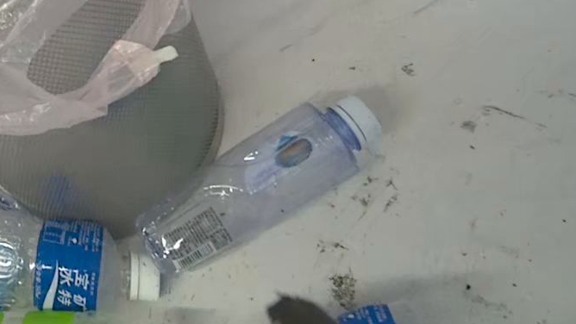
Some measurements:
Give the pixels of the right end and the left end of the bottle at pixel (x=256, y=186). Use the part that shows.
(x=370, y=110) and (x=151, y=256)
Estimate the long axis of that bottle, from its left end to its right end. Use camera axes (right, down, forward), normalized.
x=0.81, y=-0.57, z=0.17
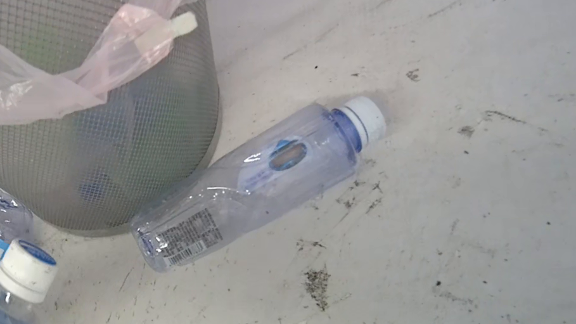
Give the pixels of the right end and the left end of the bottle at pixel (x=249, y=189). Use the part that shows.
(x=379, y=109) and (x=142, y=255)
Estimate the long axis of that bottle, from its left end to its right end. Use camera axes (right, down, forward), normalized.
x=0.82, y=-0.50, z=0.28
